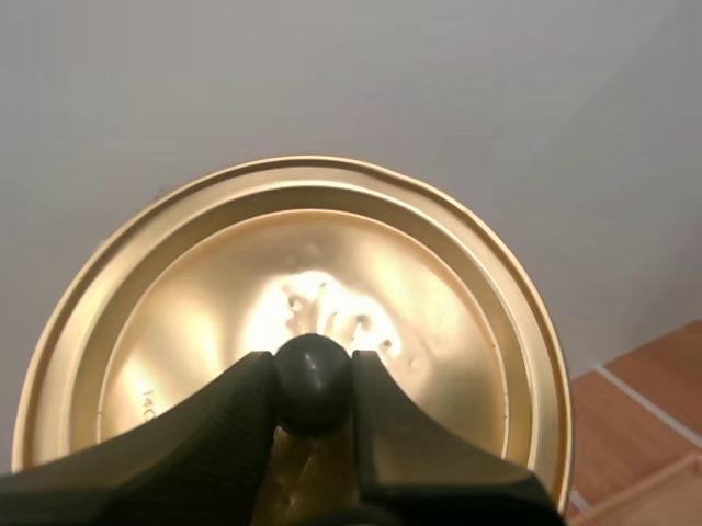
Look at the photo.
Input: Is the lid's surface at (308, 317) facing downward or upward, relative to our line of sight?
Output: up
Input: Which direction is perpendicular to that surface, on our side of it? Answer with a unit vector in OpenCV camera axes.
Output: x=0.06, y=-0.28, z=-0.96
